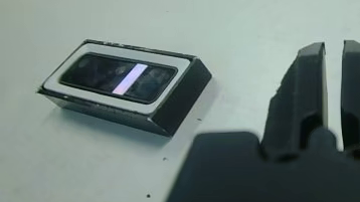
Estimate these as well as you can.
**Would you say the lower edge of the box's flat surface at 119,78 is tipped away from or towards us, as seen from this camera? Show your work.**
Normal (right, down, forward): x=-0.51, y=-0.53, z=-0.68
Result: towards us

